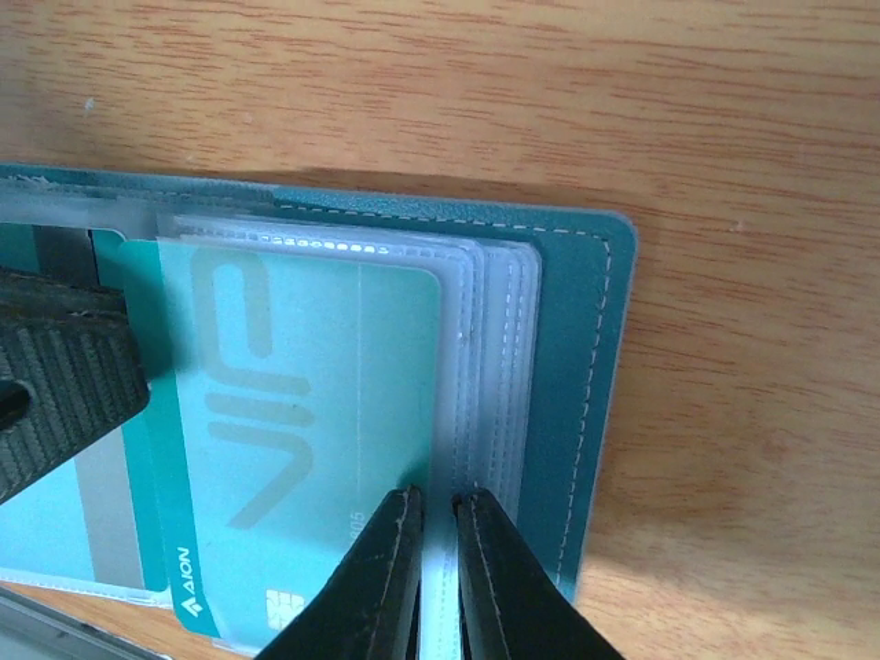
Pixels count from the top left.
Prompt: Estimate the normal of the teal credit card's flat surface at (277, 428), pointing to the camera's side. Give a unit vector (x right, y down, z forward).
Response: x=-0.19, y=0.31, z=-0.93

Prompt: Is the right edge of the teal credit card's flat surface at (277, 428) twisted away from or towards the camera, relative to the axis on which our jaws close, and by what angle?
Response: 11 deg towards the camera

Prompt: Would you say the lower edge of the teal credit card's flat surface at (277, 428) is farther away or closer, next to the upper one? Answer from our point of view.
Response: Farther away

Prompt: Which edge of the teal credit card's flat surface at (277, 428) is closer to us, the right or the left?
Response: The right edge

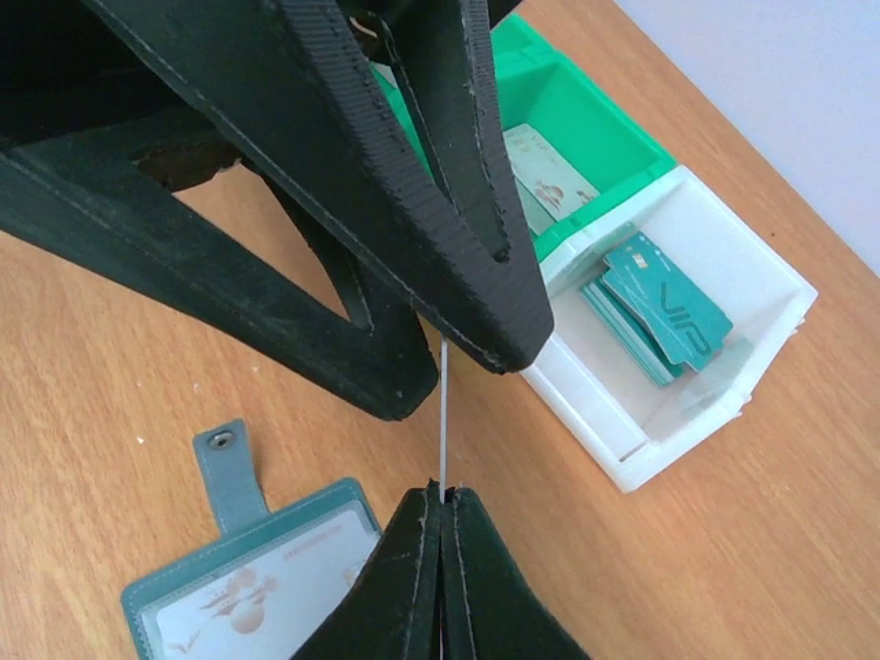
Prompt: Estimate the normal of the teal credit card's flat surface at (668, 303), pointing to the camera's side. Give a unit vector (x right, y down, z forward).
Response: x=0.33, y=-0.49, z=-0.81

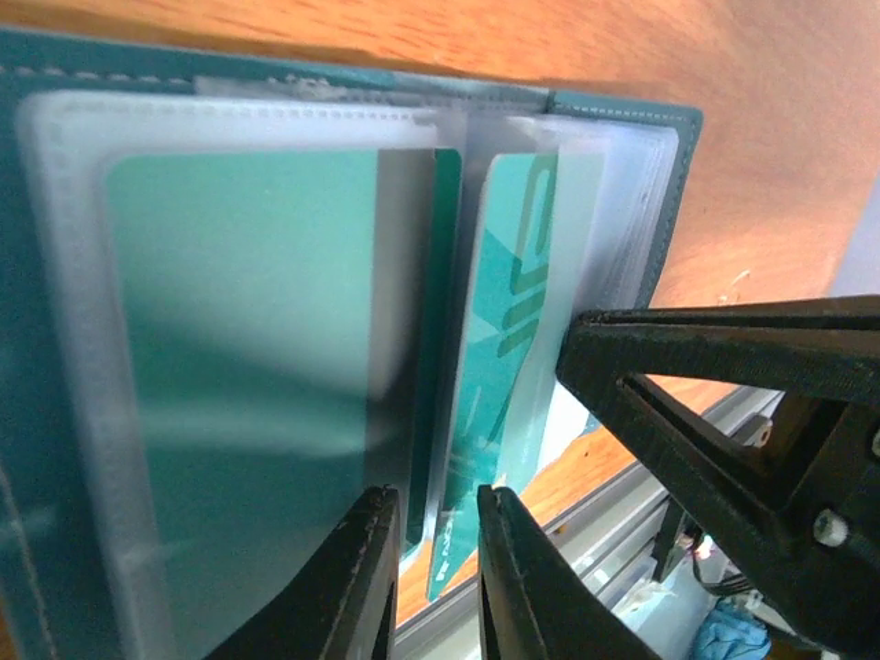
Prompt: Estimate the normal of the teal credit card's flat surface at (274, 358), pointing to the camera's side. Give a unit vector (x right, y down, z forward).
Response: x=0.71, y=0.38, z=-0.59

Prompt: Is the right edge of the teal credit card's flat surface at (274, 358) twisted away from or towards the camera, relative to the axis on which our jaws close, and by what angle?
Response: 46 deg away from the camera

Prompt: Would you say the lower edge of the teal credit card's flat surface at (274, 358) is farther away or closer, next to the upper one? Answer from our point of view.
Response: Farther away

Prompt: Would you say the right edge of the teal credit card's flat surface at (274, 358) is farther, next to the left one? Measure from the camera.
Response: Yep

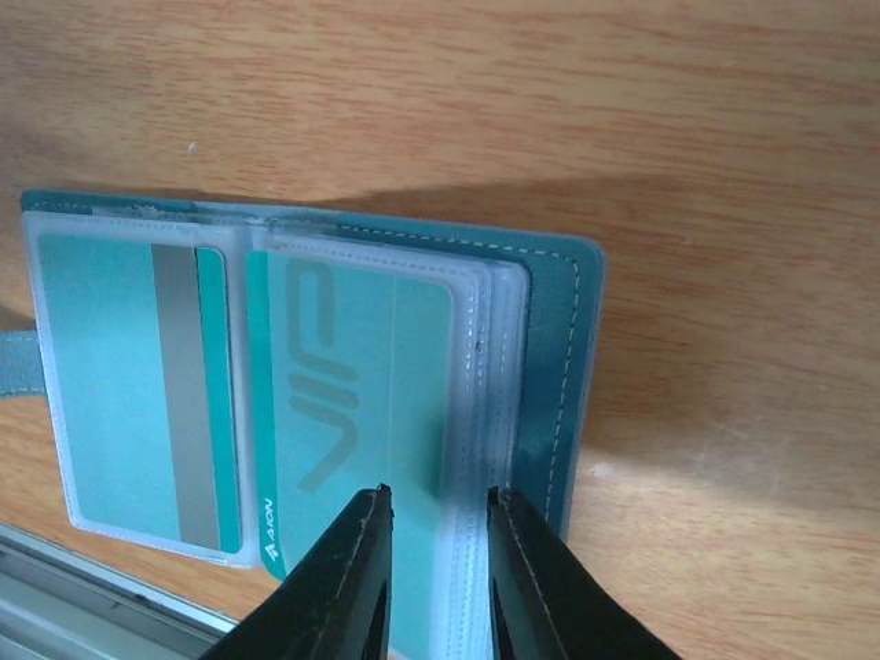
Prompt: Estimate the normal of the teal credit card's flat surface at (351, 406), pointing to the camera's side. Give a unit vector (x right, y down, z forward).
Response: x=-0.42, y=0.22, z=-0.88

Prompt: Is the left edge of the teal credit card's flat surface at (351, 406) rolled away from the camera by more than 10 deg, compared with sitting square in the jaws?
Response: Yep

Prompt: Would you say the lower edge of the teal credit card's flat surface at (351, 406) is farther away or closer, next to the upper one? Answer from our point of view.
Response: Farther away

